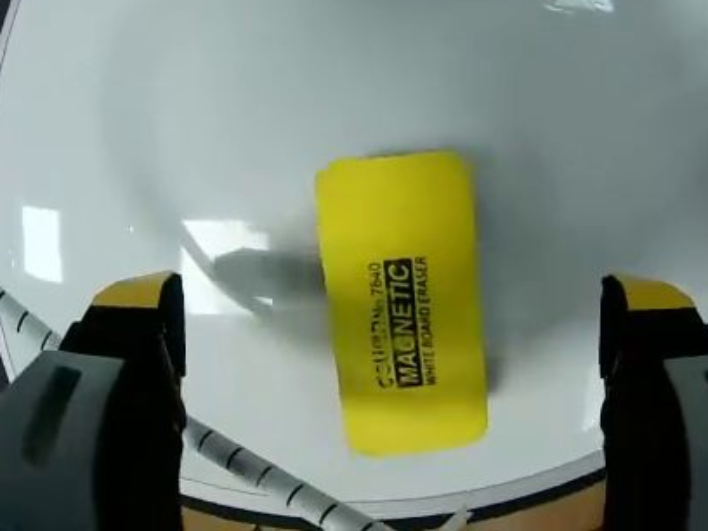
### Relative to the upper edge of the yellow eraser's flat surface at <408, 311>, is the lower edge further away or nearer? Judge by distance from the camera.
Further away

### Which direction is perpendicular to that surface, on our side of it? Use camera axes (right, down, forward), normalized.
[-0.11, 0.15, -0.98]

